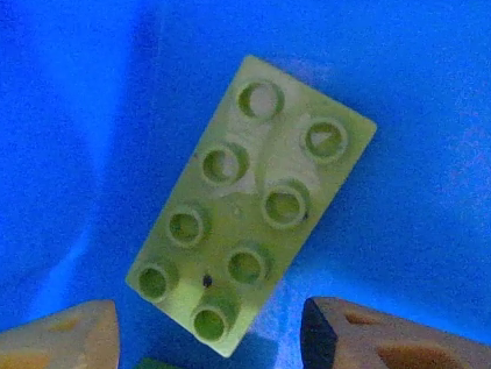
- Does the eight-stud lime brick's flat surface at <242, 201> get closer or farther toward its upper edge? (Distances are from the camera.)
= closer
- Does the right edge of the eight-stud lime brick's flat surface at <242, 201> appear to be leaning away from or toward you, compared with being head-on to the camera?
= toward me
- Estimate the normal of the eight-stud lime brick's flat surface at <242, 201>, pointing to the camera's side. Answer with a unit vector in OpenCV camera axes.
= (-0.25, 0.14, -0.96)
